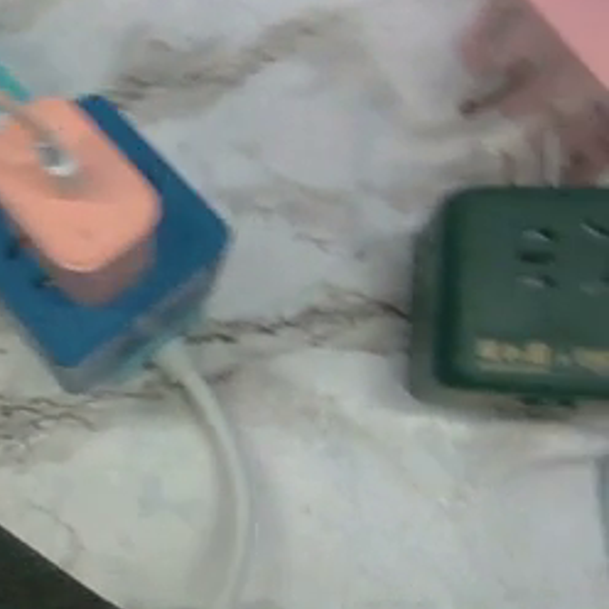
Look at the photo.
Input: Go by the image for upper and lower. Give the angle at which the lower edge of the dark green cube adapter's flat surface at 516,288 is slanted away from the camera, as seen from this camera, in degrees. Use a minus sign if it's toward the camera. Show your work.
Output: Normal (right, down, forward): (0.04, -0.18, -0.98)
Result: -11
